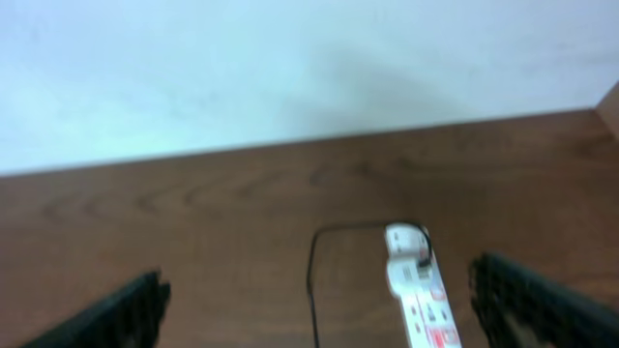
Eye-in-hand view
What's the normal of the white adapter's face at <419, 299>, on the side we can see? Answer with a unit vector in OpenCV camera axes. [-0.08, -0.48, -0.87]
